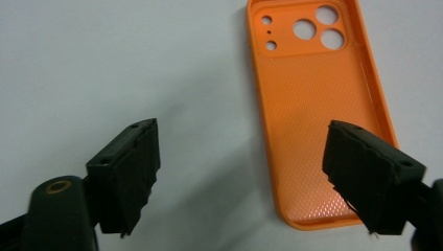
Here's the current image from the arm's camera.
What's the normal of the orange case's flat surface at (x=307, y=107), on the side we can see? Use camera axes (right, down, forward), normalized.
x=0.01, y=-0.24, z=-0.97

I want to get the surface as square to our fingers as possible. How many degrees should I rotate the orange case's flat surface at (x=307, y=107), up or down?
turn it down by 32 deg

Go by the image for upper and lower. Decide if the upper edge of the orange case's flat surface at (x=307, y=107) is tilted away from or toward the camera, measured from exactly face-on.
away

